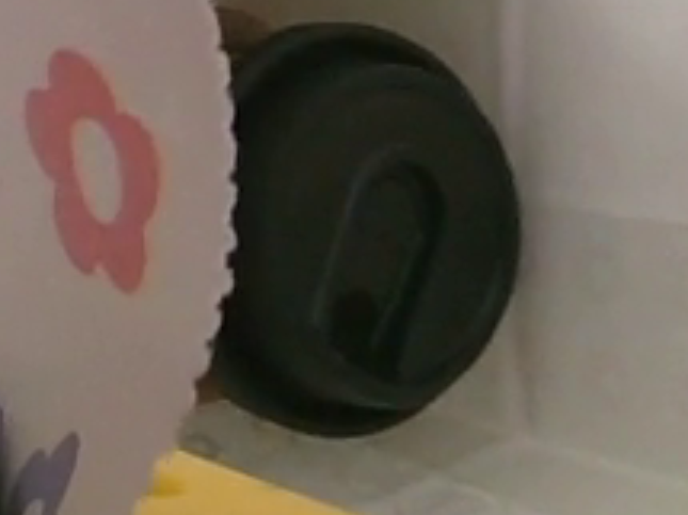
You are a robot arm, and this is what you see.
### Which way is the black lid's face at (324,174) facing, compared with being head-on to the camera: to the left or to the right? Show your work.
Normal (right, down, forward): x=0.56, y=0.10, z=-0.82
Result: To the right

